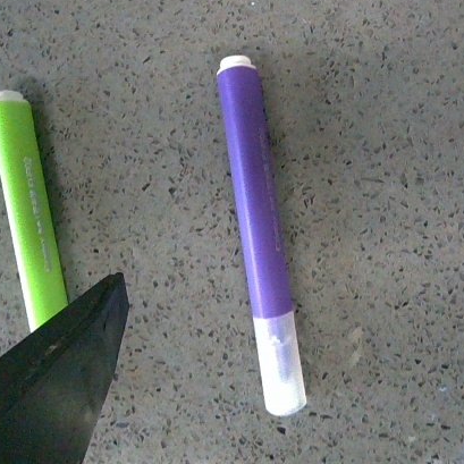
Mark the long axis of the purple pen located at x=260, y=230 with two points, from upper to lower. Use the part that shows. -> x=235, y=55 and x=287, y=415
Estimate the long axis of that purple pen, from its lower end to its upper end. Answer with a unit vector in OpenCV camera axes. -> x=-0.14, y=-0.99, z=0.00
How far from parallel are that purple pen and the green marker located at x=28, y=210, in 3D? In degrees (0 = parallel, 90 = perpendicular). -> 4 degrees
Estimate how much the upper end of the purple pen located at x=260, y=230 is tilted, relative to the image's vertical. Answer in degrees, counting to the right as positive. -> -8
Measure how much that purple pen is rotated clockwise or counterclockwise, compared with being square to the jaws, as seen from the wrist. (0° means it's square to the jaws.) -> CCW by 11 degrees
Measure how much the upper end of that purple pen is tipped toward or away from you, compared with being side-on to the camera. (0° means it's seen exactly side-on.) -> 0 degrees
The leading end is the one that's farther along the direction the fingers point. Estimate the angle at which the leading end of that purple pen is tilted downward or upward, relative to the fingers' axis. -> up by 56 degrees
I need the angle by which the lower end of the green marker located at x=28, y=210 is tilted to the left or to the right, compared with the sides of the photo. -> right by 11 degrees
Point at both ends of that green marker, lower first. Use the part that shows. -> x=50, y=326 and x=6, y=90
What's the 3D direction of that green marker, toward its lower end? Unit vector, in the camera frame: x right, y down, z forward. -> x=0.21, y=0.98, z=0.01
